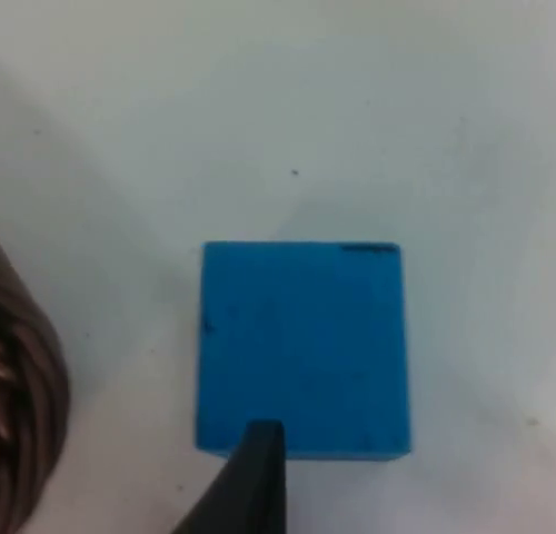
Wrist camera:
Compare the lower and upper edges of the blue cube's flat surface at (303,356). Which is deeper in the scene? upper
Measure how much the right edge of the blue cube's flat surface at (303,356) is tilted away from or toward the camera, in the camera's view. 2 degrees toward
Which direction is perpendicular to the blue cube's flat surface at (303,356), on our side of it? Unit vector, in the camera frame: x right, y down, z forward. [-0.07, -0.31, -0.95]
